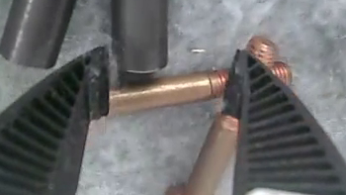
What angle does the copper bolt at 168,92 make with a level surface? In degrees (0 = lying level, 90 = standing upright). 5°.
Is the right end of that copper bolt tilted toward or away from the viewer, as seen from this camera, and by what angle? Away from the viewer by 9°.
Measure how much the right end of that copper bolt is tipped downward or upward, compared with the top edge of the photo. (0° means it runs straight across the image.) Upward by 12°.
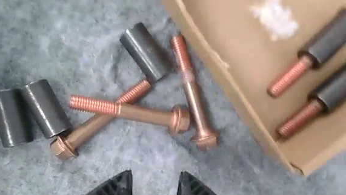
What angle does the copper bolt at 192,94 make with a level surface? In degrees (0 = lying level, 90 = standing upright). 7°.
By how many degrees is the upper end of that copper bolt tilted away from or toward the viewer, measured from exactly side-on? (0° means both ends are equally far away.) Away from the viewer by 5°.
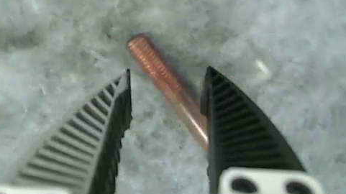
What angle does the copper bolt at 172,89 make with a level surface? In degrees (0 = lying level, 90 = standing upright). 2°.
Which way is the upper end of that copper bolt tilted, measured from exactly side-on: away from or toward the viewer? Toward the viewer.
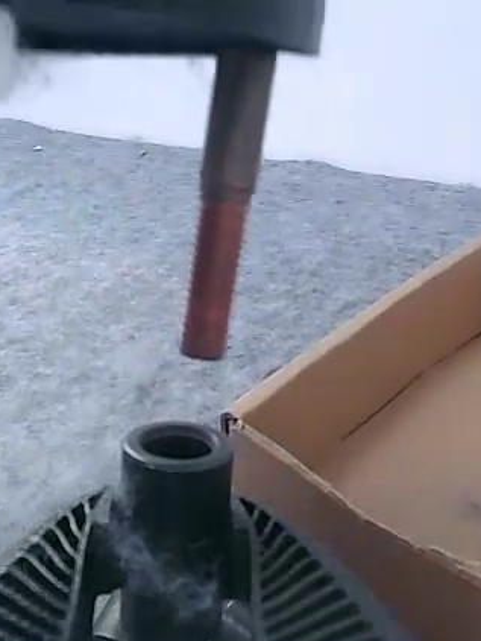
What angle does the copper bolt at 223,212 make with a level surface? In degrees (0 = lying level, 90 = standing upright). 67°.
